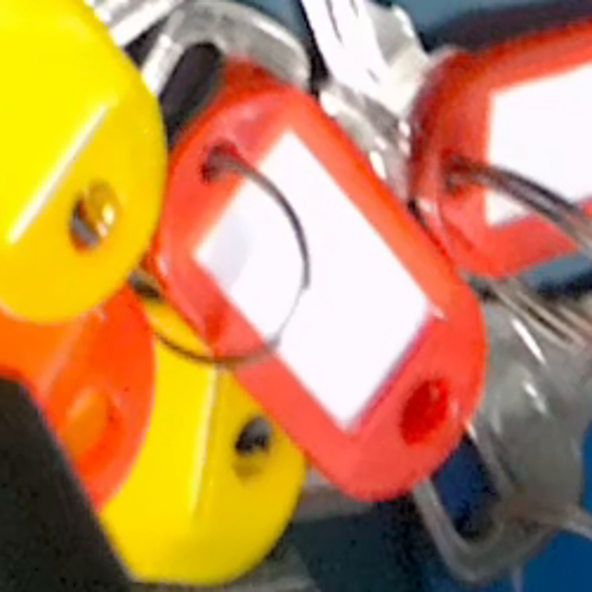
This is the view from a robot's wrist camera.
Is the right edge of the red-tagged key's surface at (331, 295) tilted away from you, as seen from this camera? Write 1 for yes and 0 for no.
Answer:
1
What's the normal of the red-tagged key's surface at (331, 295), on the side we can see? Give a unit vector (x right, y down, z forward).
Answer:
(0.61, 0.42, -0.67)
